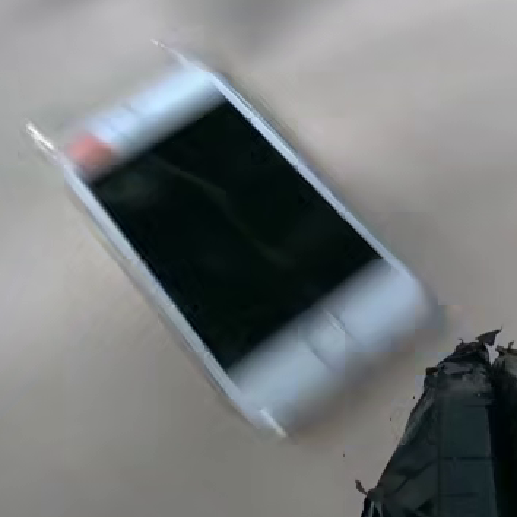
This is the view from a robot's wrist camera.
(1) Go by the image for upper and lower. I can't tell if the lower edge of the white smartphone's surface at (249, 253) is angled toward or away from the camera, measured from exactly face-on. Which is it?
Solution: toward the camera
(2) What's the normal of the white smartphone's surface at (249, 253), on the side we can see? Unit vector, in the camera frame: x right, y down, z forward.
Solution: (-0.26, -0.48, -0.84)
